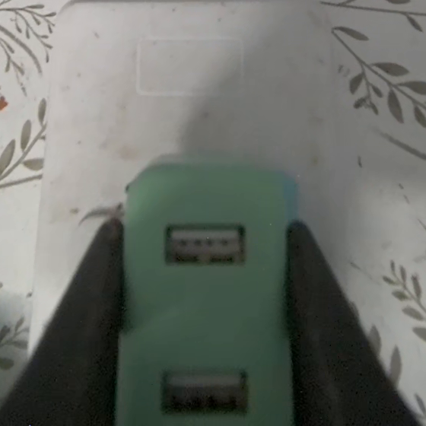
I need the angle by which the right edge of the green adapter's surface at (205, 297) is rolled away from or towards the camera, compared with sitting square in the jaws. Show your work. Normal (right, down, forward): x=-0.04, y=0.15, z=-0.99
Line between the fingertips: x=1.00, y=-0.01, z=0.02
Result: Towards the camera by 3 degrees
